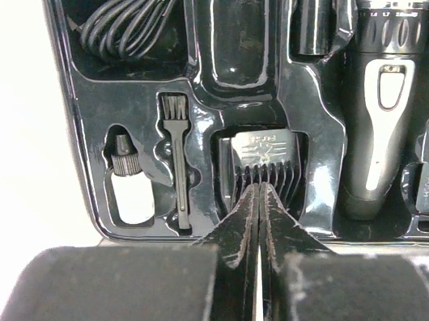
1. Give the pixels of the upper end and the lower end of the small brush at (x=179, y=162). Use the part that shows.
(x=173, y=94) and (x=185, y=230)
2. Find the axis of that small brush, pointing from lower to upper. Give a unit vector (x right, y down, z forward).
[-0.04, -0.93, -0.36]
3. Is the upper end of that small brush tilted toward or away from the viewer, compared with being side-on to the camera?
Toward.
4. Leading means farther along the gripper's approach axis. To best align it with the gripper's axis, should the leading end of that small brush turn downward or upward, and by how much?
Turn it 59° down.
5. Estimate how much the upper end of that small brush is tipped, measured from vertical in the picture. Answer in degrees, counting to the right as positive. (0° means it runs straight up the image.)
-5
